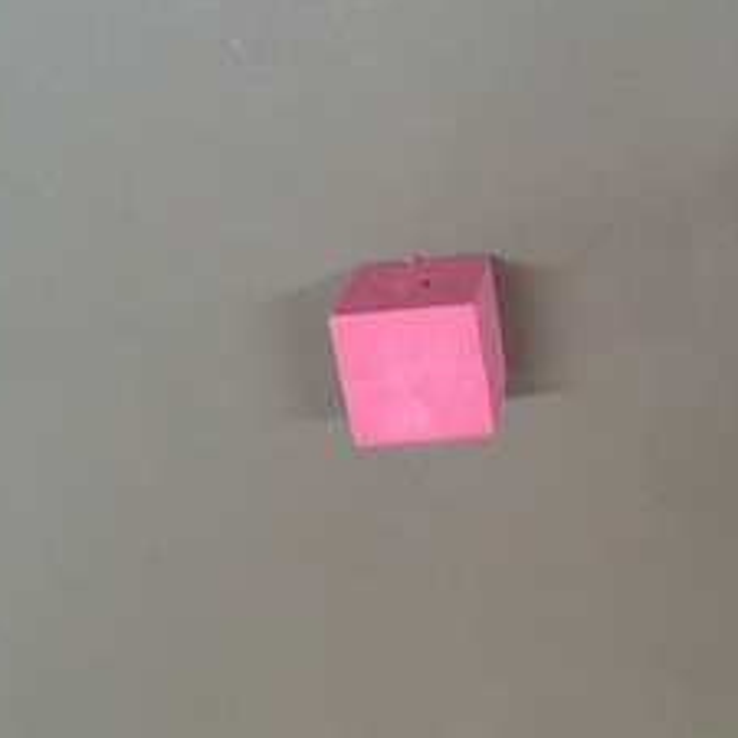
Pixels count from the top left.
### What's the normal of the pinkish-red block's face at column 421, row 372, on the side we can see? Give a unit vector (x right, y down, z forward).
[-0.18, 0.41, -0.89]

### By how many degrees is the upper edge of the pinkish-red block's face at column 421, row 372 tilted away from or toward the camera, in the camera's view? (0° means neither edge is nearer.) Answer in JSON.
{"direction": "toward", "degrees": 25}

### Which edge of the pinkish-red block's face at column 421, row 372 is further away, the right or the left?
left

